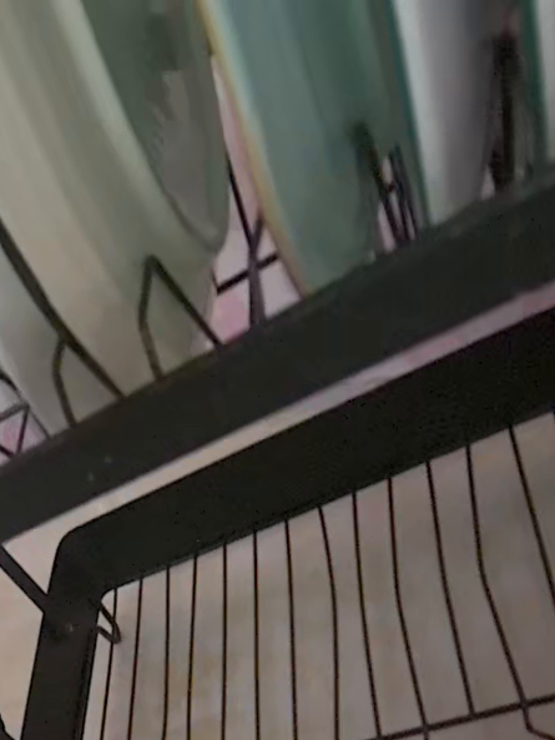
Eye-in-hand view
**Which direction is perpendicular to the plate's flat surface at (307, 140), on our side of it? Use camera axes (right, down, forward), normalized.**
(0.16, 0.53, -0.83)

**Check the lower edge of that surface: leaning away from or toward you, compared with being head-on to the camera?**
Away.

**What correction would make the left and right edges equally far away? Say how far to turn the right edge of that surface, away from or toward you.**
Turn it 12° toward me.

